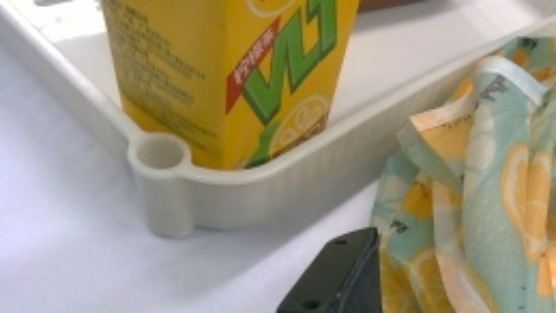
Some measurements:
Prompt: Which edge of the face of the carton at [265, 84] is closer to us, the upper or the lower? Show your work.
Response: Normal (right, down, forward): (0.76, 0.53, -0.37)
Result: The upper edge

